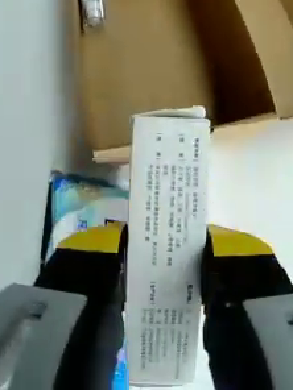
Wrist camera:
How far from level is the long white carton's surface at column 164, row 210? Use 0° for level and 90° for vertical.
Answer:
6 deg
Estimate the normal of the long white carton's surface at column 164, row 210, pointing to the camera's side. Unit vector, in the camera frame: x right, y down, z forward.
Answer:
[0.01, 0.02, -1.00]
